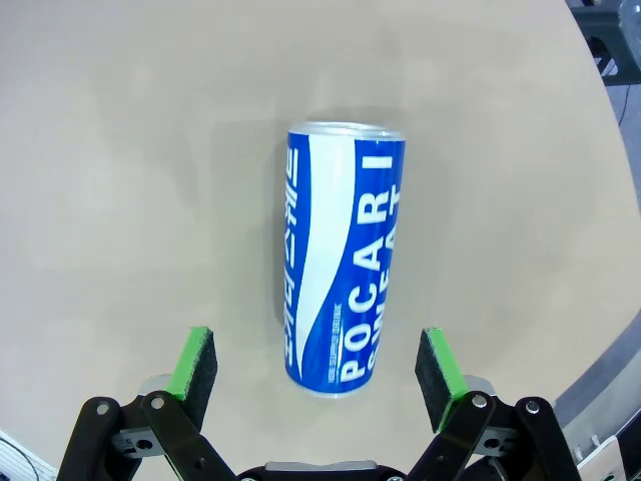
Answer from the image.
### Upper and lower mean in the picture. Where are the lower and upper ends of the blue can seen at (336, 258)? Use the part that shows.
(327, 394) and (344, 122)

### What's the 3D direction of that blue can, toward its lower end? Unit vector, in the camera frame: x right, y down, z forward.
(-0.04, 0.93, 0.35)

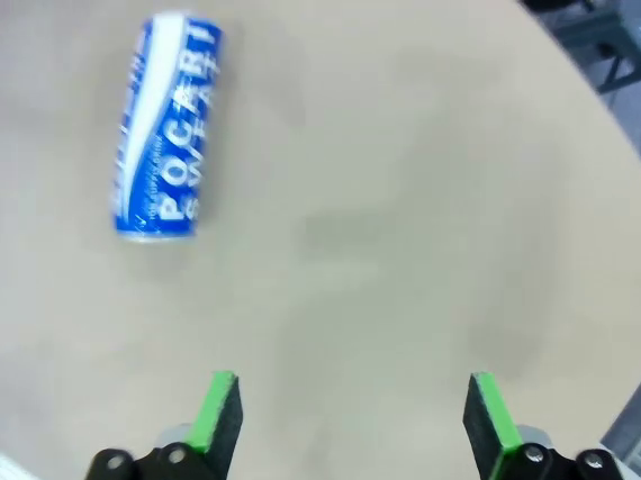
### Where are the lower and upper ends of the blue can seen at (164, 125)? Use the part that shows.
(154, 239) and (185, 13)

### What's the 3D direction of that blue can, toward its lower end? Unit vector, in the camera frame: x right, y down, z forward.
(-0.11, 0.98, 0.14)

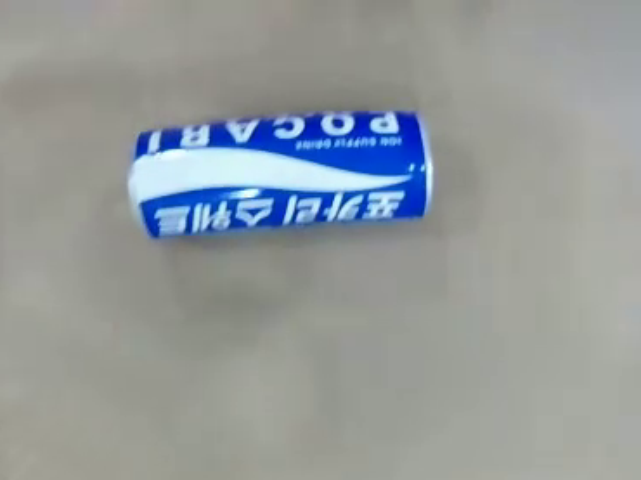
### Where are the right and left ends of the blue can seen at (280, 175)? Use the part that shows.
(432, 173) and (128, 187)

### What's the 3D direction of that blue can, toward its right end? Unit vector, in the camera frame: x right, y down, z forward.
(1.00, -0.04, 0.02)

